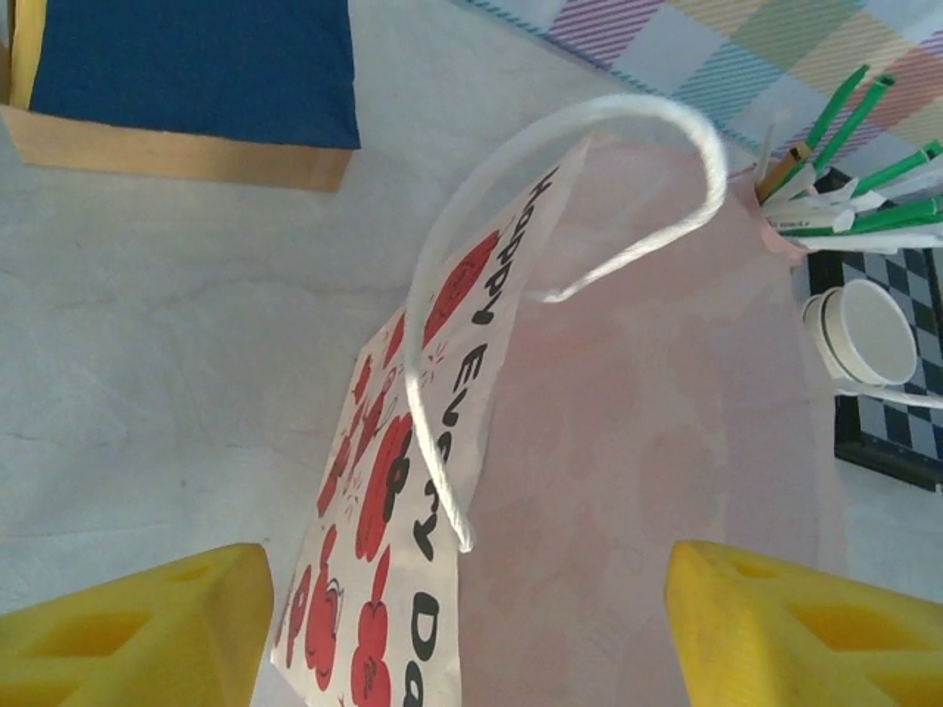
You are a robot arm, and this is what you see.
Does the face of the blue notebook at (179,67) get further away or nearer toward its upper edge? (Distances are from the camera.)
further away

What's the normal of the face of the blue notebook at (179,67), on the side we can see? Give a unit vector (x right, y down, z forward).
x=0.37, y=-0.34, z=-0.87

